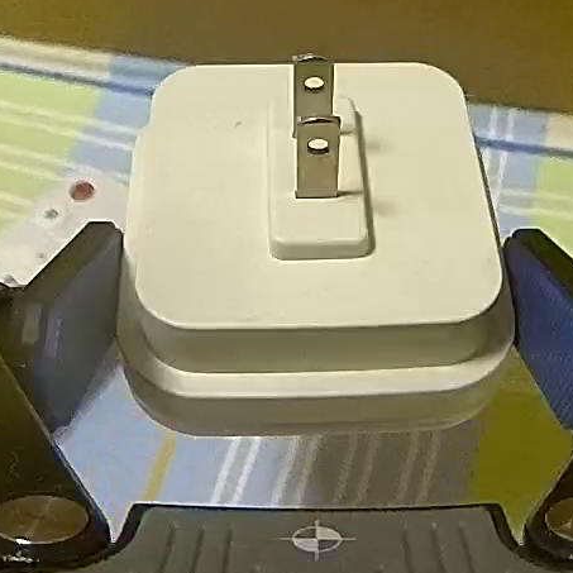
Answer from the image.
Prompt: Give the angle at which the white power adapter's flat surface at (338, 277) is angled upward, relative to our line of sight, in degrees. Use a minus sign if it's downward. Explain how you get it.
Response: Normal (right, down, forward): (-0.03, -0.56, -0.83)
Result: 34

